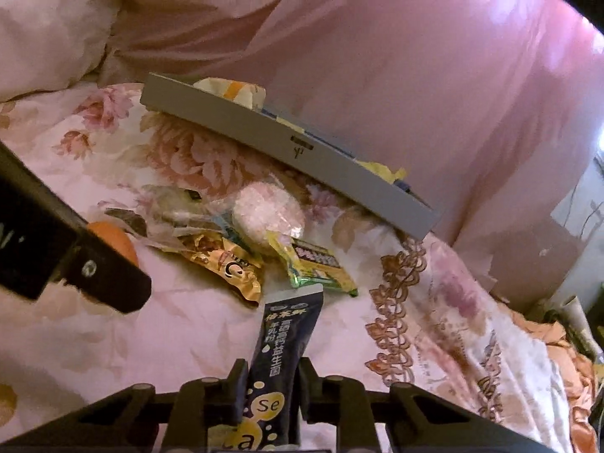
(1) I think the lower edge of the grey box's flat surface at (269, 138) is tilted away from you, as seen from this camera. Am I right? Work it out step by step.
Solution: Normal (right, down, forward): (-0.13, 0.45, -0.88)
Result: Yes
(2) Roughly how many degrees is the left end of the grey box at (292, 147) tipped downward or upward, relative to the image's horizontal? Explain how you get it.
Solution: Ends: left (143, 86); right (430, 231)
Result: Up by 27 deg
